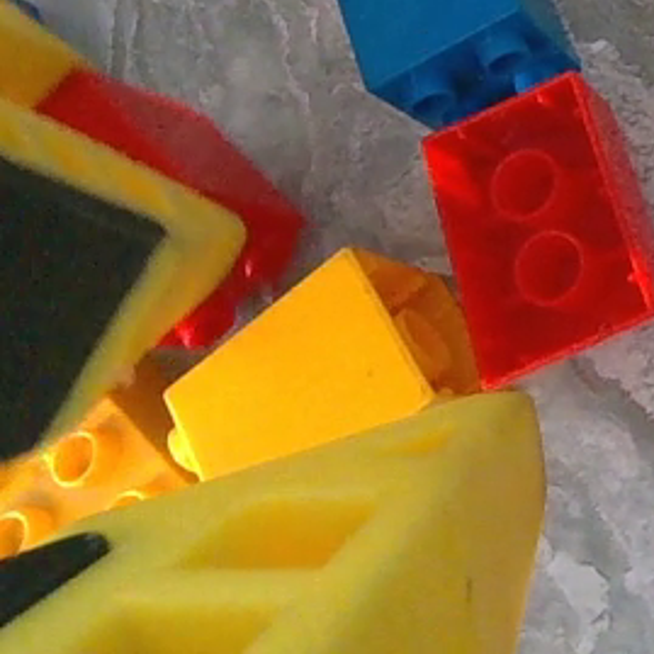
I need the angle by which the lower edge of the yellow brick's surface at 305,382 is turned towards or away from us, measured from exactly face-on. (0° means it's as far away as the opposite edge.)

Towards by 6 degrees

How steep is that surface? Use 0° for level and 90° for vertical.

2 degrees

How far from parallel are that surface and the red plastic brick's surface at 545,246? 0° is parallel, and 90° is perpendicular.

3 degrees

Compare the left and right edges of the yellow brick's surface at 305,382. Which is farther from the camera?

Left

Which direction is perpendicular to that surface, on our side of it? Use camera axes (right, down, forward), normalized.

[-0.54, -0.13, -0.83]

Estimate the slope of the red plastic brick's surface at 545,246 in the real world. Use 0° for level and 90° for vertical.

4 degrees

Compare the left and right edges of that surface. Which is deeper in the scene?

Left

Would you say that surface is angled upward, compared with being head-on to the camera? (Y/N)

Y

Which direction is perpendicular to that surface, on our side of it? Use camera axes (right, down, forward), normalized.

[-0.53, -0.19, -0.83]

